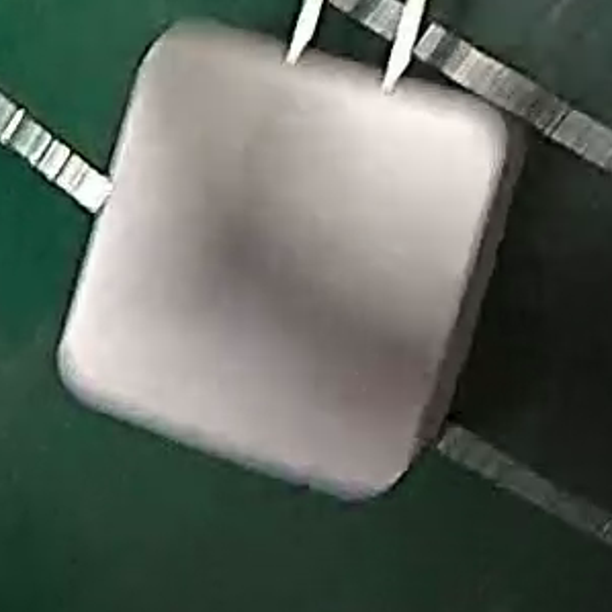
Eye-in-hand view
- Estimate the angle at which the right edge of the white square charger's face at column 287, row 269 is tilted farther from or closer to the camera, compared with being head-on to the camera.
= 16° closer
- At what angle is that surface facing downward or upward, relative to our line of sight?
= 7° down
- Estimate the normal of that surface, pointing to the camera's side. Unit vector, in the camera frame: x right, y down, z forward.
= (-0.26, 0.15, -0.95)
